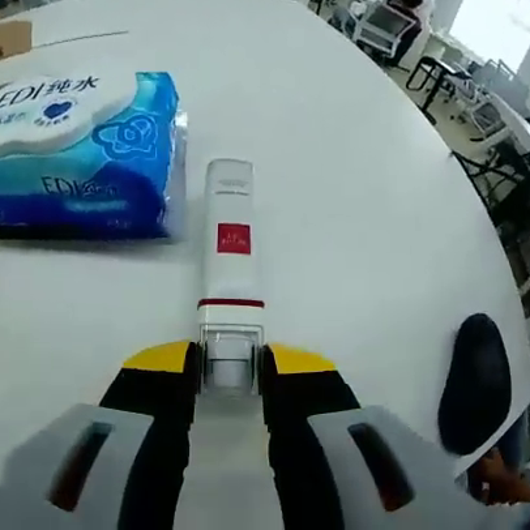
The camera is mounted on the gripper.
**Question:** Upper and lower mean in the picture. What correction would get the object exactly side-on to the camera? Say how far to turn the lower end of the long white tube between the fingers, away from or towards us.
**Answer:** Turn it 25° away from us

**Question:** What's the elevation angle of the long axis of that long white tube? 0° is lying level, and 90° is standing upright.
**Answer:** 1°

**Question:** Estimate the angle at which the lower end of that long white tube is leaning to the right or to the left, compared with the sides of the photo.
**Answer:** 0°

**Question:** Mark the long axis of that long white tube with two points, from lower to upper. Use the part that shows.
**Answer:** (x=230, y=392) and (x=229, y=159)

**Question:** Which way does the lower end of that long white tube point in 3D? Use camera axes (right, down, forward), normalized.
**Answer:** (0.06, 0.92, -0.39)

